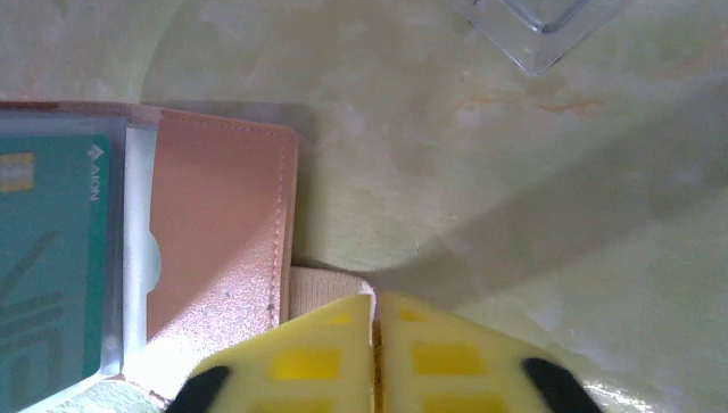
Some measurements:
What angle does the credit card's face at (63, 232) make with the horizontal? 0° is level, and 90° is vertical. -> 88°
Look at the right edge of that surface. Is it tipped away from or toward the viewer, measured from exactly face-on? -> Away from the viewer
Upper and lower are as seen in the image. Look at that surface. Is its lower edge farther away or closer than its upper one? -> Farther away
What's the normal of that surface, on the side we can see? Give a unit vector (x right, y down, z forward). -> x=0.92, y=0.13, z=-0.37
